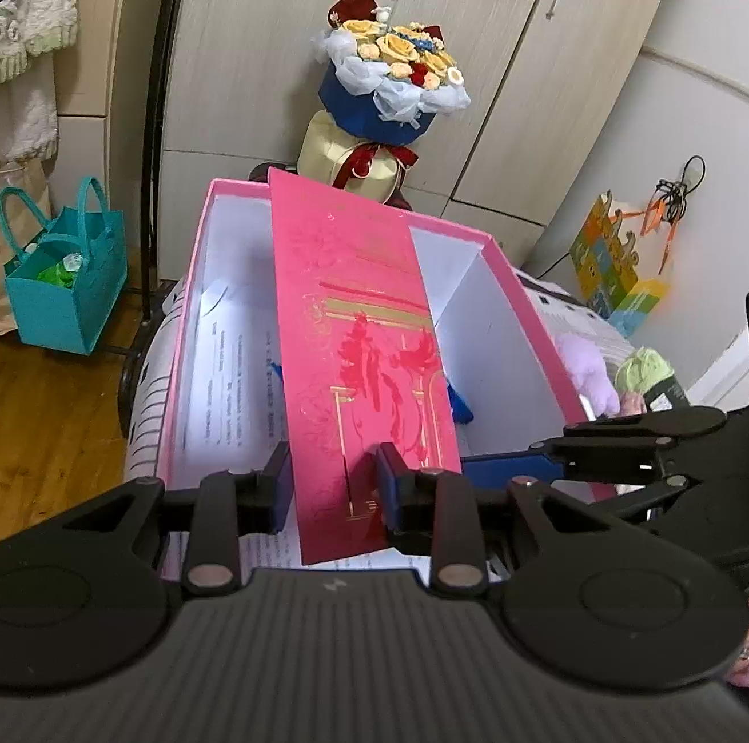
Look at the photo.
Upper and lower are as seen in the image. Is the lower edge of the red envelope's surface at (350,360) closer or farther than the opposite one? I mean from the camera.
closer
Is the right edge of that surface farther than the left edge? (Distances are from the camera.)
yes
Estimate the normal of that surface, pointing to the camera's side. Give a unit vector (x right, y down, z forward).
(0.55, -0.32, -0.77)
